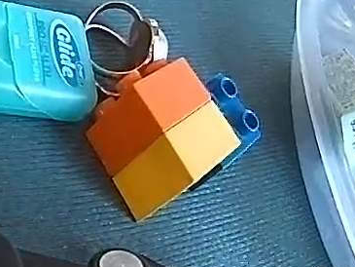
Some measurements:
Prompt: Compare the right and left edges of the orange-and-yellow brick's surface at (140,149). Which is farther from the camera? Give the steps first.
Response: Normal (right, down, forward): x=-0.52, y=0.32, z=-0.79
Result: Left

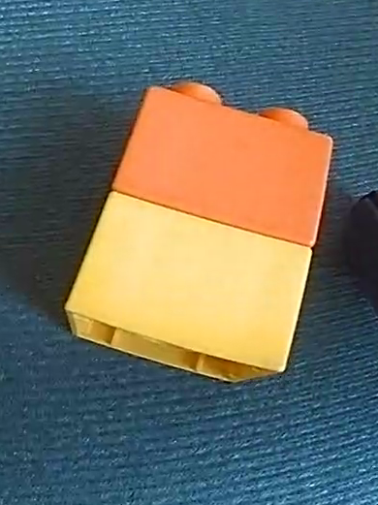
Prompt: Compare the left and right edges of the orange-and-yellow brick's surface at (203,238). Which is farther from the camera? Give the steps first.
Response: Normal (right, down, forward): x=0.12, y=-0.24, z=-0.96
Result: Right

